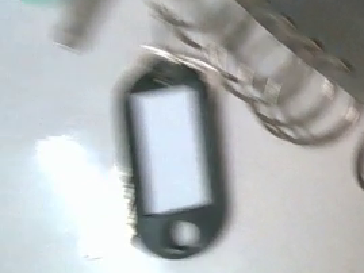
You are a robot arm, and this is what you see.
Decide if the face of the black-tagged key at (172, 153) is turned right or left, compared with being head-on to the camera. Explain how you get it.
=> Normal (right, down, forward): x=-0.35, y=-0.17, z=-0.92
Result: left
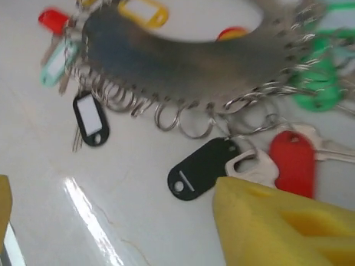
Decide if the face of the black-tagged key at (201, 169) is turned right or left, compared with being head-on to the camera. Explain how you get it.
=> Normal (right, down, forward): x=-0.27, y=-0.25, z=-0.93
Result: left
